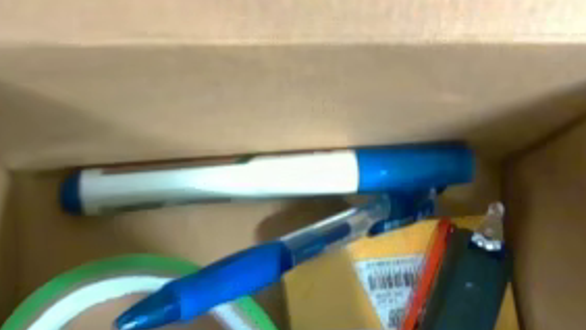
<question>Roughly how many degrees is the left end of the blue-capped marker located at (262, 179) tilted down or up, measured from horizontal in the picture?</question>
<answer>5 degrees down</answer>
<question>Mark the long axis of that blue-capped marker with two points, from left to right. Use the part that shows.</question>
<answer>(60, 195) and (473, 162)</answer>
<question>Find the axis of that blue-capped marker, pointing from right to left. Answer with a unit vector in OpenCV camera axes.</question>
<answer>x=-1.00, y=0.07, z=-0.03</answer>
